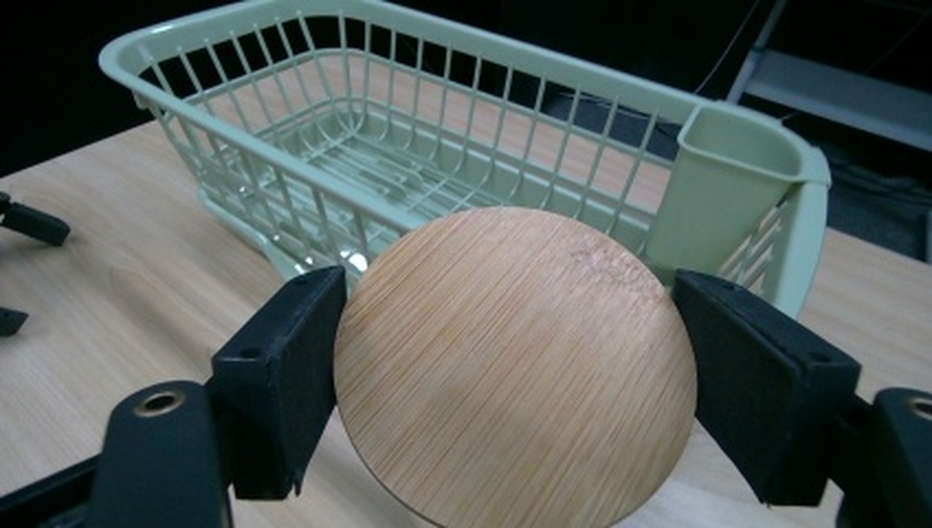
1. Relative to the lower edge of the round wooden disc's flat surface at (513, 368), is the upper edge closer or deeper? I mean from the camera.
Deeper.
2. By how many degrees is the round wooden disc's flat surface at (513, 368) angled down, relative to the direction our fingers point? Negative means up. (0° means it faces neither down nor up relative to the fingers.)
-43
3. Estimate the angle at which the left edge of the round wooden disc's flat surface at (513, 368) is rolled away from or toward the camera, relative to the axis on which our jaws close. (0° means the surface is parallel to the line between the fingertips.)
Toward by 2°.
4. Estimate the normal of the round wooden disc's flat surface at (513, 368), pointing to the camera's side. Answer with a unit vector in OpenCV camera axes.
(0.04, -0.42, -0.91)
